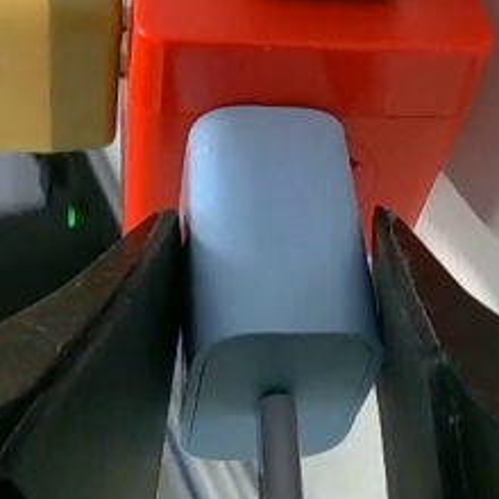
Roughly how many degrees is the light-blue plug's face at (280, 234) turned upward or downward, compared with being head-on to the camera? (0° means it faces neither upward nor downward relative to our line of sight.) Upward by 27 deg.
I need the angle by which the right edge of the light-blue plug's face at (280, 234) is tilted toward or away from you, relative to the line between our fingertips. Away from me by 9 deg.
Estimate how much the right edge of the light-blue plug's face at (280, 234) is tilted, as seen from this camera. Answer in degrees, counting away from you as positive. 8
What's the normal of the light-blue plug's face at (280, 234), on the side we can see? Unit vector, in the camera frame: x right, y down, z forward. (0.10, -0.43, -0.90)
